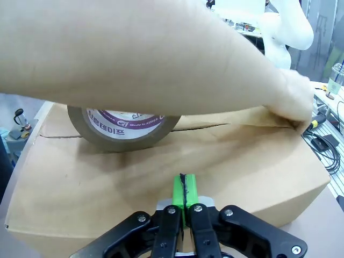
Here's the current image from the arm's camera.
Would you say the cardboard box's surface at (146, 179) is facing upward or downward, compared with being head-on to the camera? Up.
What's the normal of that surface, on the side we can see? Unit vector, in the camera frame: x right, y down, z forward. [0.04, -0.78, -0.62]
